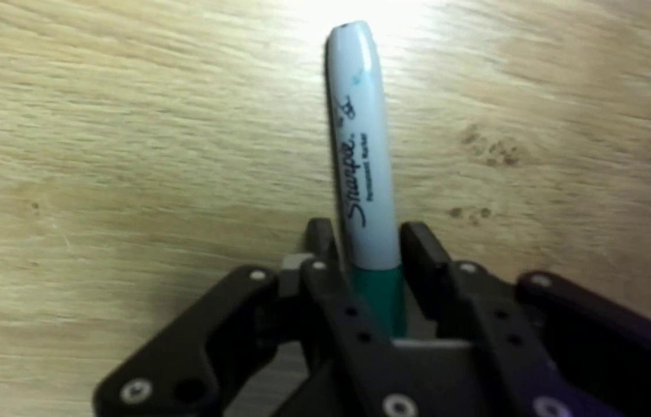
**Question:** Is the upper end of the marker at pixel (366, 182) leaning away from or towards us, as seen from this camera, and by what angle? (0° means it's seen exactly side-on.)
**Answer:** 8 degrees towards us

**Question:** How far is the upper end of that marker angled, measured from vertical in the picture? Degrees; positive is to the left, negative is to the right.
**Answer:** 6

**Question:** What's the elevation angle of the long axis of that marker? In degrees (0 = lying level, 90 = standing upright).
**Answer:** 6 degrees

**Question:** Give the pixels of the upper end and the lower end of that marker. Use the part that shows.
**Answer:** (350, 22) and (382, 337)

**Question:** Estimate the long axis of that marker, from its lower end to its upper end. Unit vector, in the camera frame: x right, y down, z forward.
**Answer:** (-0.11, -0.98, -0.18)

